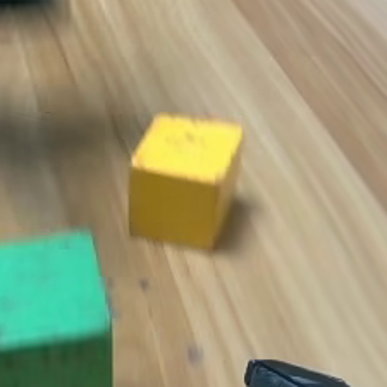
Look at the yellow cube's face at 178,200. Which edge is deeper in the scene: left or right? Left
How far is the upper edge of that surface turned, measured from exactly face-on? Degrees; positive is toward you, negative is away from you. 37
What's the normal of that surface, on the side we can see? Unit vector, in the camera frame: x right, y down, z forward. (-0.26, 0.57, -0.78)
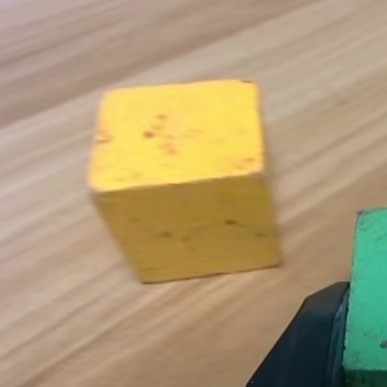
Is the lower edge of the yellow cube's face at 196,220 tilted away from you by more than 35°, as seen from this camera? Yep
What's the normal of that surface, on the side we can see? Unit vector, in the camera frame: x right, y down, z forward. (-0.01, 0.71, -0.71)
